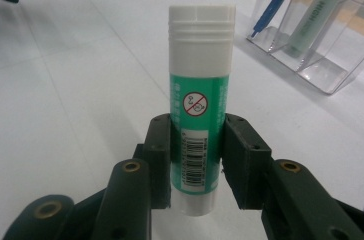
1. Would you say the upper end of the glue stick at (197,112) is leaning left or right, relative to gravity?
Left
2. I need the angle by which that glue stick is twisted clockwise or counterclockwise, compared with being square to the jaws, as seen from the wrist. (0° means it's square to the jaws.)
1° clockwise
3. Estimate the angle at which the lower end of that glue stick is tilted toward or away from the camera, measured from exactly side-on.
24° away
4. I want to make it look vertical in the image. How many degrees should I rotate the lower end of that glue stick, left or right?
Turn it 4° right
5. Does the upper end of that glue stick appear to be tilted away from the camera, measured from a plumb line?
Yes
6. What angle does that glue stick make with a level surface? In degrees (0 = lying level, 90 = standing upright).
58°
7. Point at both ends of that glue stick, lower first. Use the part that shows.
(190,215) and (204,5)
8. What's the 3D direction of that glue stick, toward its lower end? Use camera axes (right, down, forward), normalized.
x=-0.04, y=0.93, z=0.37
